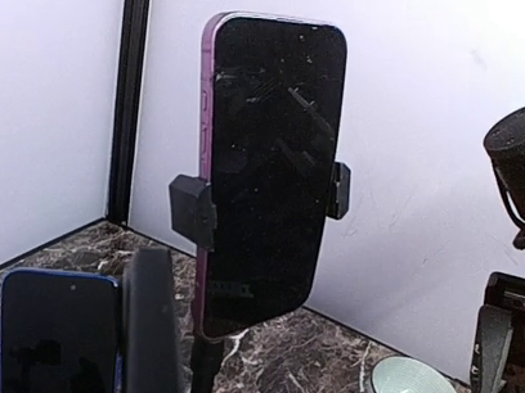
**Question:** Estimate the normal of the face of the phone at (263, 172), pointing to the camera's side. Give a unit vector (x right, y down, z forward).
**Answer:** (0.59, 0.35, -0.72)

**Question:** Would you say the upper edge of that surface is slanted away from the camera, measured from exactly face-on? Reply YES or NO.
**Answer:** NO

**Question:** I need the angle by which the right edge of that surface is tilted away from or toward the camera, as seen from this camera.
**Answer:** Away by 39°.

